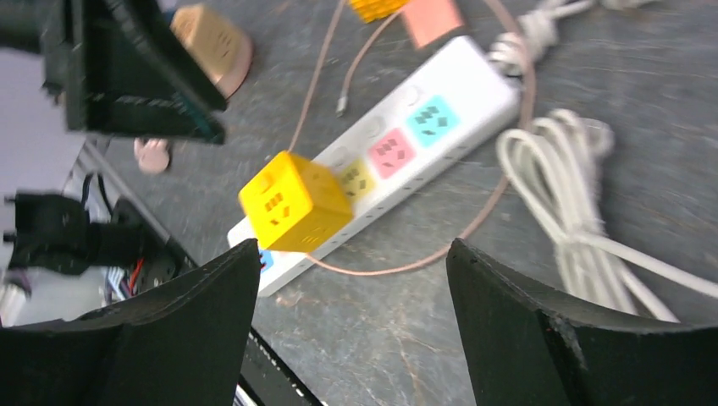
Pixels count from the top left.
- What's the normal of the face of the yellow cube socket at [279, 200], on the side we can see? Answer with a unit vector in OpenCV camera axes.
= x=-0.50, y=-0.16, z=-0.85
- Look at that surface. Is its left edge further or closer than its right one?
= Further
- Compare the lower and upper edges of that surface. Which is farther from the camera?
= Upper
